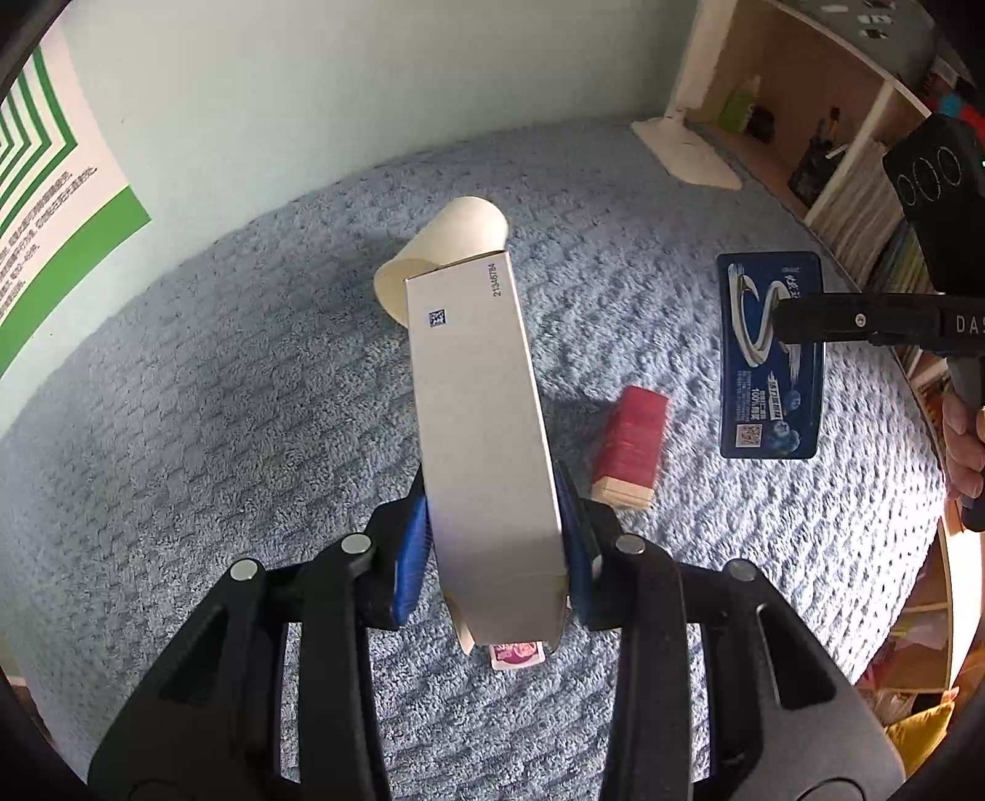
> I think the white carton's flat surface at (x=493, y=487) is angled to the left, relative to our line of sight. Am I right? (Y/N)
Y
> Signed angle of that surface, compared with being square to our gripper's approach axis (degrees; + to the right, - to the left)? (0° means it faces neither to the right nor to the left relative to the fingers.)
-15
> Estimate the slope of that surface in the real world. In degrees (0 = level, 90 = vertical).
14°
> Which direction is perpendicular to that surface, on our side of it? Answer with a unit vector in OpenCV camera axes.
(-0.21, -0.28, -0.94)
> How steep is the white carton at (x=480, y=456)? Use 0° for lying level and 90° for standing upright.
6°
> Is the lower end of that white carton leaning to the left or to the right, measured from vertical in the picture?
right
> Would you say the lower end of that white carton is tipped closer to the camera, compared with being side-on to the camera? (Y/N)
Y
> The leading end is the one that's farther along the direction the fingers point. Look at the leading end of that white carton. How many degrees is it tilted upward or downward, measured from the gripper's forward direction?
up by 56°
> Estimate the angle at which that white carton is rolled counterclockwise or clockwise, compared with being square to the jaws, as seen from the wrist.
CCW by 14°
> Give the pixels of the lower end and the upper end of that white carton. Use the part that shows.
(x=522, y=650) and (x=443, y=260)
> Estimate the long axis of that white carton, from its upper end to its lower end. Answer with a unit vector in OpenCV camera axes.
(0.20, 0.94, -0.27)
